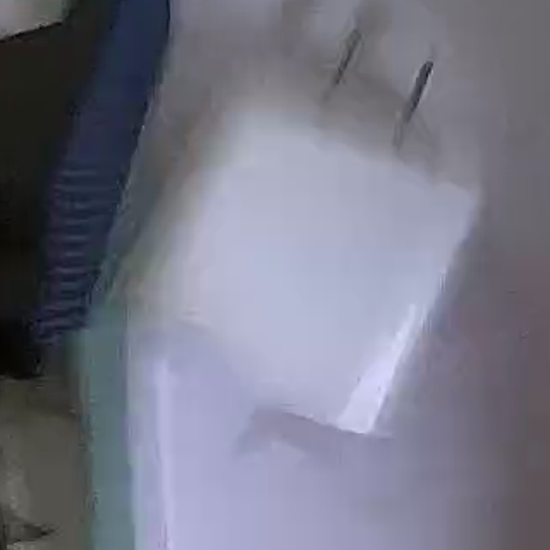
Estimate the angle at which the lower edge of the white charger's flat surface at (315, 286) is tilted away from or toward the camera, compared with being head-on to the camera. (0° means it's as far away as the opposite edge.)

Away by 8 degrees

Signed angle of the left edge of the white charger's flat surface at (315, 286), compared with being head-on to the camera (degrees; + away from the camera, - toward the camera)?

0

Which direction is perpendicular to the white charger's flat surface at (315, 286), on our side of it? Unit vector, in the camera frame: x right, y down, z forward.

x=-0.04, y=0.13, z=-0.99

